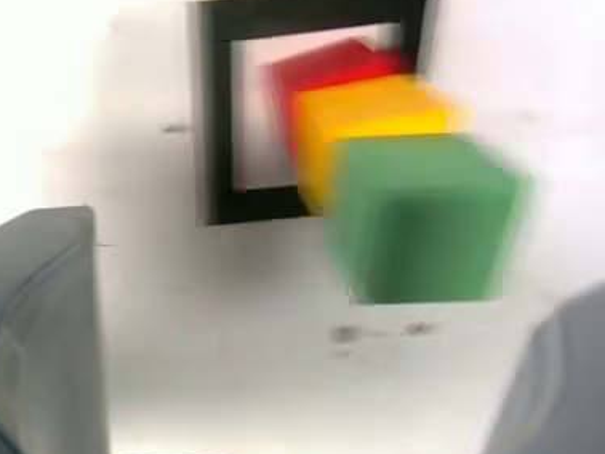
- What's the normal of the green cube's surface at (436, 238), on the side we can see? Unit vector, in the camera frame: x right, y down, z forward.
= x=0.18, y=0.45, z=-0.88
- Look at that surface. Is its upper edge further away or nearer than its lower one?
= nearer
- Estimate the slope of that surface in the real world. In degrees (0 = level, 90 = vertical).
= 5°
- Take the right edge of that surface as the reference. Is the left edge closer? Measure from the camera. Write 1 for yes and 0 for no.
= 1
